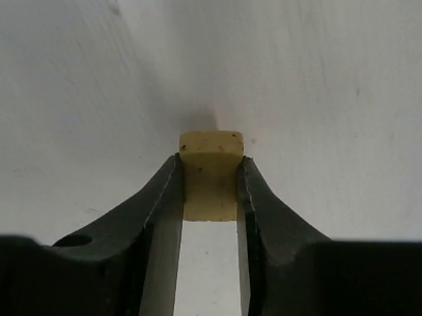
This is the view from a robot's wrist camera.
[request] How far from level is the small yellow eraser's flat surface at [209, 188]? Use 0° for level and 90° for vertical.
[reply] 4 deg
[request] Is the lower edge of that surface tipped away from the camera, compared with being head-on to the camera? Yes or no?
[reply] yes
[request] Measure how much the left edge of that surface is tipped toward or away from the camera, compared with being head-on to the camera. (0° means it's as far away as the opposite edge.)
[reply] 2 deg away
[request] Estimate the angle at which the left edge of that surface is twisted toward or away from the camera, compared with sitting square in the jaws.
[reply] 1 deg toward
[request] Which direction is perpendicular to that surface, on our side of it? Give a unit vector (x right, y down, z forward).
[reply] [-0.02, 0.59, -0.81]
